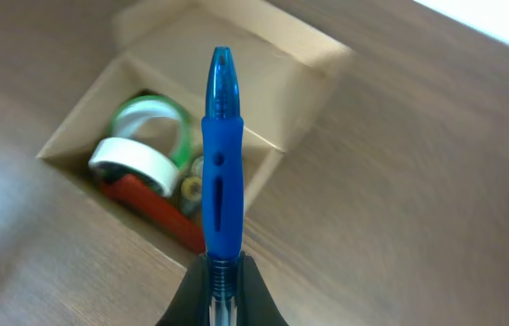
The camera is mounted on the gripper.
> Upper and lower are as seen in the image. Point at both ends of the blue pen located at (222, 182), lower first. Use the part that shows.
(224, 325) and (221, 47)
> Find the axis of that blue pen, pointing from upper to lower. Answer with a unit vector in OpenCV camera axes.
(0.00, 1.00, 0.08)
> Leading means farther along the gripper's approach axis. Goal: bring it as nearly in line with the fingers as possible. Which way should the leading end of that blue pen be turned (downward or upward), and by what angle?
Turn it down by 70°
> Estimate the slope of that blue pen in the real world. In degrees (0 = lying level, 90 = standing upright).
18°
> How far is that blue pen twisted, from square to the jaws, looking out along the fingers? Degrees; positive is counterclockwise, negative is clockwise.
1
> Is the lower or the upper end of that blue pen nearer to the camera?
Upper
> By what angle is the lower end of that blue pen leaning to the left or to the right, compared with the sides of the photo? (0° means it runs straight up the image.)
0°
